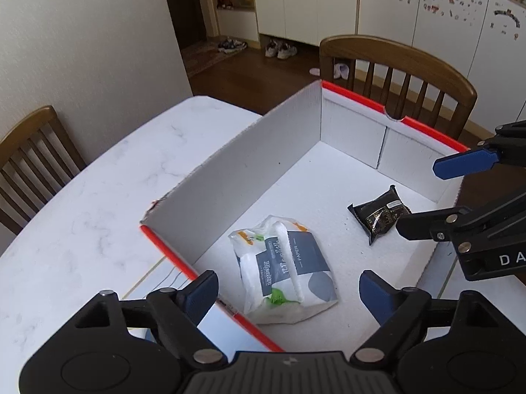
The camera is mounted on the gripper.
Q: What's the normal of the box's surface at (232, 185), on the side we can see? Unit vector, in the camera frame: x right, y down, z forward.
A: (0.74, 0.44, -0.52)
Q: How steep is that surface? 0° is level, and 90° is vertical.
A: 88 degrees.
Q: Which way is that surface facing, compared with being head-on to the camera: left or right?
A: Right.
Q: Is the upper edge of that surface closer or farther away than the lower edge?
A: Closer.
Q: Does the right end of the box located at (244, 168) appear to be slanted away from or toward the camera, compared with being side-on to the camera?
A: Away from the camera.
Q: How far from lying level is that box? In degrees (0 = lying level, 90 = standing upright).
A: 3 degrees.
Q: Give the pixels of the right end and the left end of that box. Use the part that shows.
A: (329, 94) and (165, 247)
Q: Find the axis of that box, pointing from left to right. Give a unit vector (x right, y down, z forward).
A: (0.65, -0.68, 0.34)
